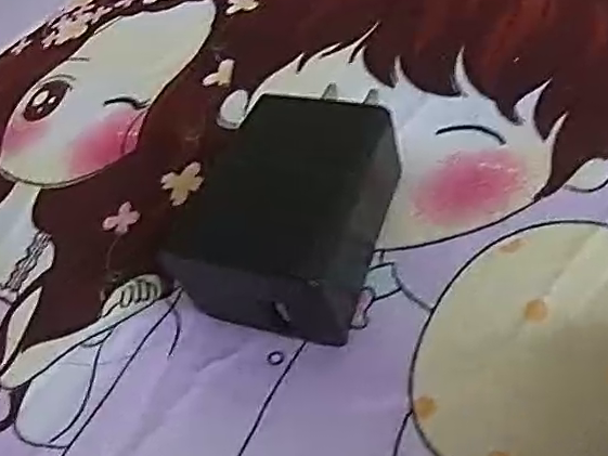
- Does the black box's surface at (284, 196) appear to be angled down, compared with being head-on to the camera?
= no
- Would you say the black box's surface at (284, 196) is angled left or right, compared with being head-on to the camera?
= left
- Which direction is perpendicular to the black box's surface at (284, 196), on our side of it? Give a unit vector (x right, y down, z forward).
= (-0.27, -0.60, -0.76)
